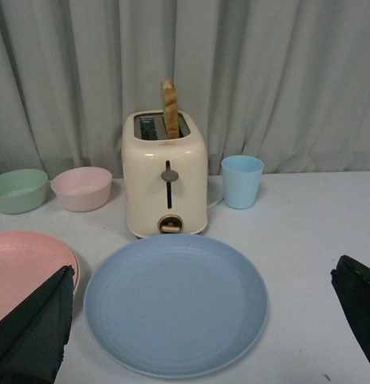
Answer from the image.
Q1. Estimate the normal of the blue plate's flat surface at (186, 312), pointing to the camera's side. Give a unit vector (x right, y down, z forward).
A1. x=0.00, y=-0.86, z=-0.51

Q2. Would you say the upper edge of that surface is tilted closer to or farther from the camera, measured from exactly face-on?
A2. farther from the camera

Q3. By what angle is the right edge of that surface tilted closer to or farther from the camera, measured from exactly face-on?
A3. farther from the camera by 1°

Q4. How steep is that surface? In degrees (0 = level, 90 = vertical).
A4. 2°

